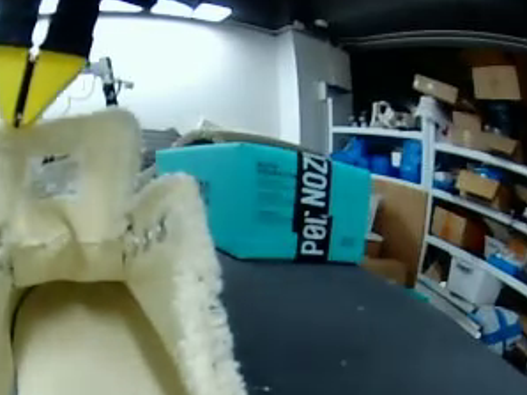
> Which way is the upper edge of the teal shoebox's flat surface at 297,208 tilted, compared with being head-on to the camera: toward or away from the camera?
Toward.
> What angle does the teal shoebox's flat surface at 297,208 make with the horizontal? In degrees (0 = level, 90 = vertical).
89 degrees.
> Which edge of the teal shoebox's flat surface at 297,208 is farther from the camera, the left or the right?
Right.
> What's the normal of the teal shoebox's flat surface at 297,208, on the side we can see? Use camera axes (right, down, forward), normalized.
(0.52, 0.11, -0.85)
